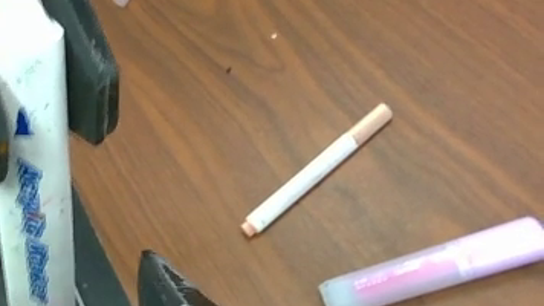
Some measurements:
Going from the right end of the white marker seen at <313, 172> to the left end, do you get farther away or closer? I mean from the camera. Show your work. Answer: Ends: left <244, 232>; right <389, 108>
Axis, right to left (right, down, forward): [-0.73, 0.65, -0.22]
Result: Closer
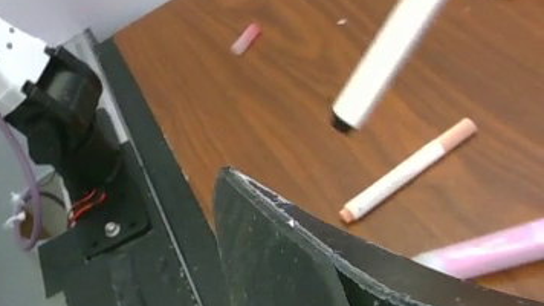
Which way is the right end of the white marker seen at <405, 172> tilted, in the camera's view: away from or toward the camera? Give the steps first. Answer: Ends: right <472, 123>; left <342, 219>
Axis, left to right (right, down, forward): [0.78, -0.59, 0.22]
Result: Away
